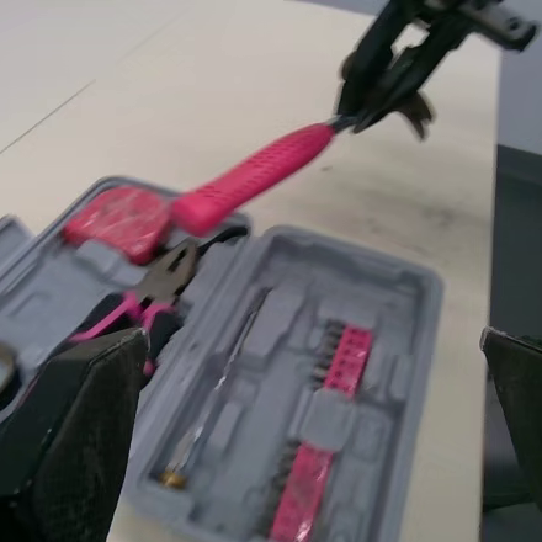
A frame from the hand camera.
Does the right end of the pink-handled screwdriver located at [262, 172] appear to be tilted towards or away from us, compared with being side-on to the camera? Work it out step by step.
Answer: Ends: right [352, 115]; left [177, 226]
Axis, left to right (right, down, forward): (0.73, -0.55, 0.42)
Result: away
